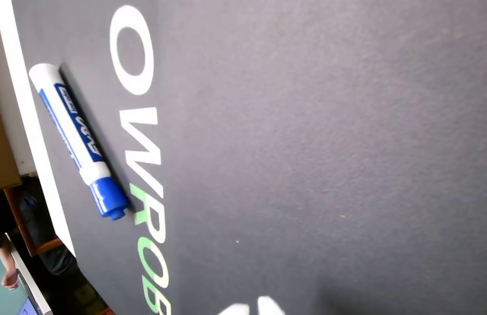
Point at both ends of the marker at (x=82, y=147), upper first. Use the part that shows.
(x=38, y=64) and (x=120, y=217)
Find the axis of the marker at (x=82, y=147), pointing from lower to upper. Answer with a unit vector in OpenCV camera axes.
(-0.50, -0.86, 0.15)
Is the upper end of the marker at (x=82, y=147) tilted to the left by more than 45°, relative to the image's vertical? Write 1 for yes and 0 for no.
0
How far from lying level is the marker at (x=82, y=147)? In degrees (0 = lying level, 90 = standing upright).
1°.
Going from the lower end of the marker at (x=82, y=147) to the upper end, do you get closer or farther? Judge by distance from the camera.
Farther.
